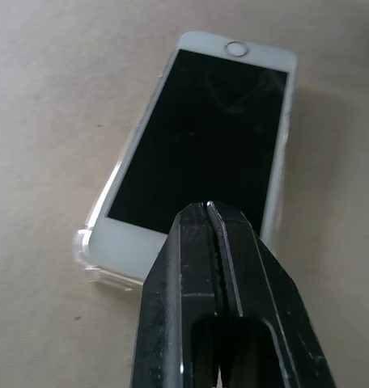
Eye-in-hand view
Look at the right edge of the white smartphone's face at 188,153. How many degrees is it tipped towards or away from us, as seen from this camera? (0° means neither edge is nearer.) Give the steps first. Normal (right, down, forward): (0.05, -0.46, -0.88)
Result: Away from us by 4°
